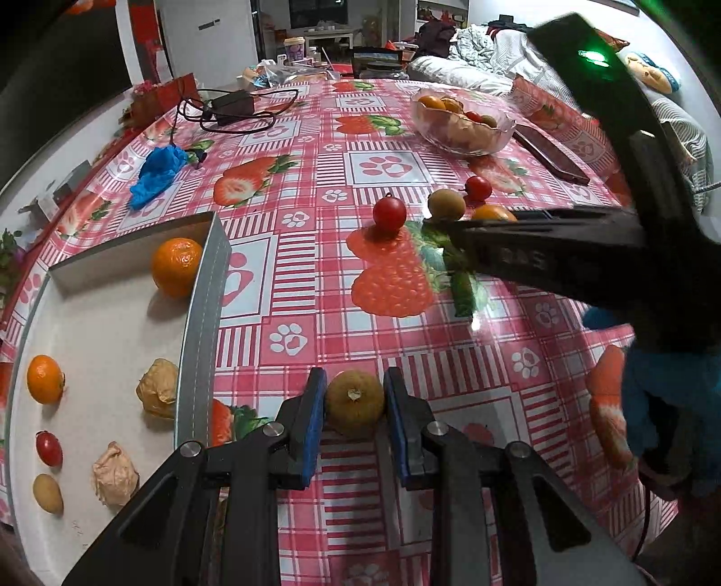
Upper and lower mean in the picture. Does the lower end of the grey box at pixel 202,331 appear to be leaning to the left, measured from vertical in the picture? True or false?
True.

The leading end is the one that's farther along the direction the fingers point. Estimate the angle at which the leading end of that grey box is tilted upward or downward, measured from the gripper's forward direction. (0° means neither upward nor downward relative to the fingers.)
Upward by 42 deg.

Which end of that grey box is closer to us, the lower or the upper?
The lower end.

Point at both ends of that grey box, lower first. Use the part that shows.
194,450 and 227,215

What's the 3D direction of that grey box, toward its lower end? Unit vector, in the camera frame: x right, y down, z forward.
[0.15, 0.81, -0.57]

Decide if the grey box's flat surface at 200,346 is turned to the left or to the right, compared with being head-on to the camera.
To the right.

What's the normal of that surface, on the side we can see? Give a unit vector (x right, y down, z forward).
[0.99, -0.08, 0.15]

